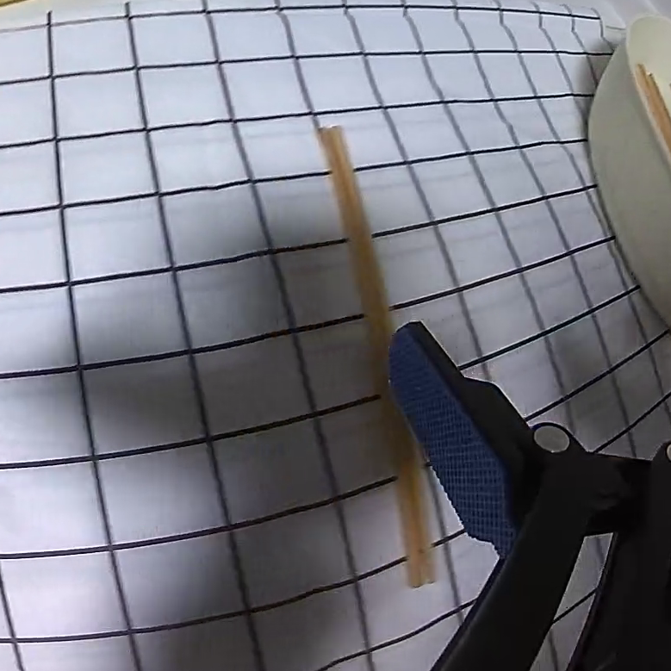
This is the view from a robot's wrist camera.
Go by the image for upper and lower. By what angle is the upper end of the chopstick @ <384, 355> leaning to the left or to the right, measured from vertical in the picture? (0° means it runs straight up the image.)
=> 11° to the left
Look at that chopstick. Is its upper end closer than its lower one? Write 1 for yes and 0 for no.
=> 0
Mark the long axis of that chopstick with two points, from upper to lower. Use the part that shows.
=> <326, 125> and <418, 586>
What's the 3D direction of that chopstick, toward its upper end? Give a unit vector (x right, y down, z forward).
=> [-0.20, -0.96, 0.21]
